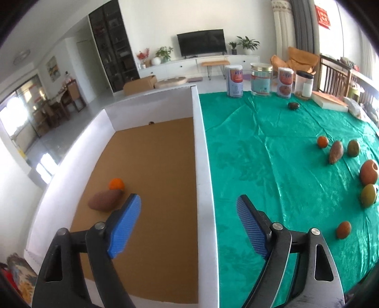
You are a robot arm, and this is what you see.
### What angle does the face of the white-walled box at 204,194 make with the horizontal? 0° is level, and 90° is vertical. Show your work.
Normal (right, down, forward): [-0.16, -0.71, -0.68]
Up: [-0.14, -0.72, -0.68]
Result: 1 degree.

